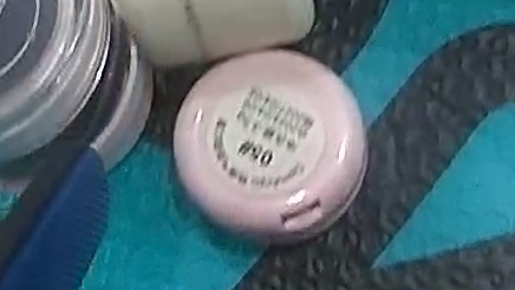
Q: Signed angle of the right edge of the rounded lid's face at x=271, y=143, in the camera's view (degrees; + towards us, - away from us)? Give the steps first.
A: Normal (right, down, forward): (-0.13, -0.27, -0.95)
Result: 7
